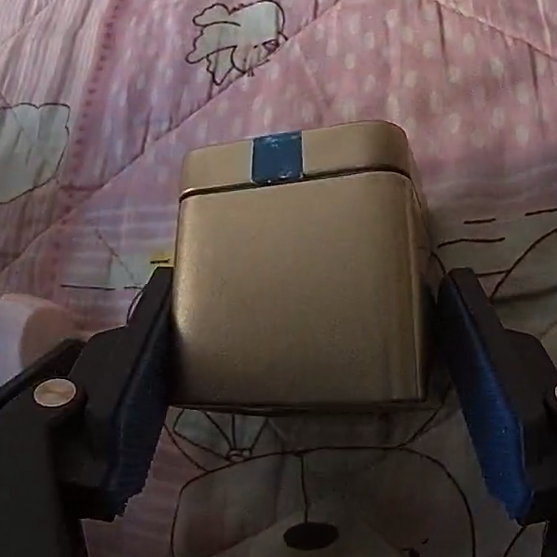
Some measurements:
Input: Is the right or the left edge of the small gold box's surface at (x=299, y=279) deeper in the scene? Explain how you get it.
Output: Normal (right, down, forward): [-0.29, -0.21, -0.93]
Result: Left
